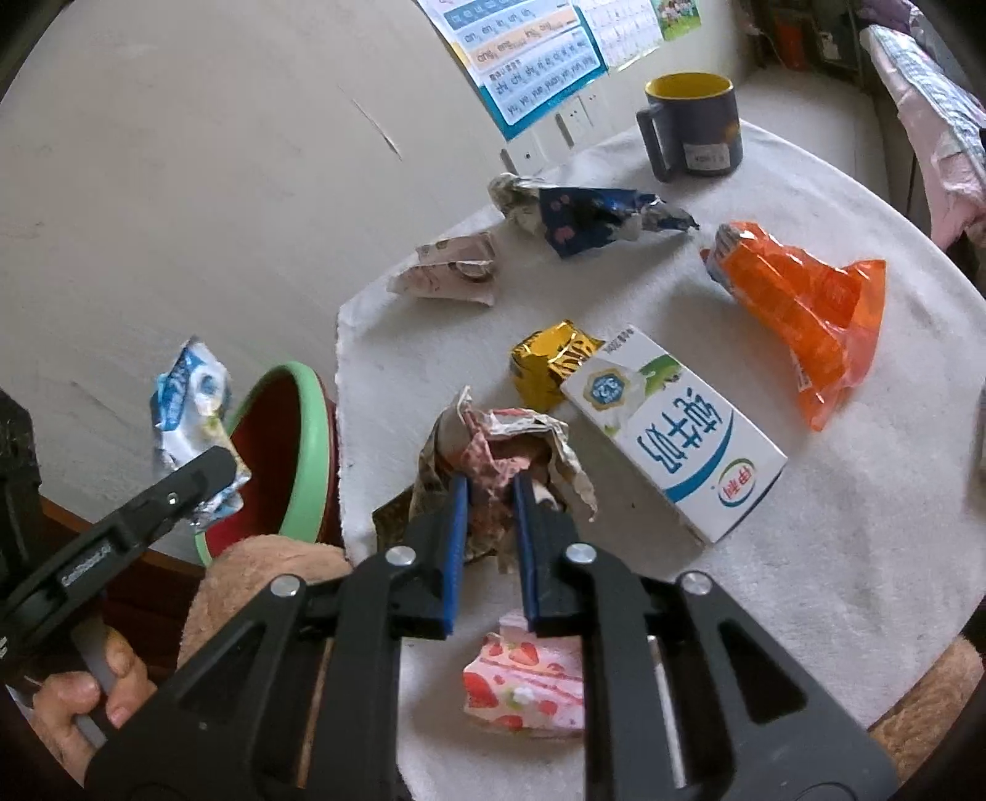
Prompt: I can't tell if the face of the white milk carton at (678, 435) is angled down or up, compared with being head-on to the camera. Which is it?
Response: up

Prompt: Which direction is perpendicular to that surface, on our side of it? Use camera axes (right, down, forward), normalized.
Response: x=-0.44, y=-0.44, z=-0.78

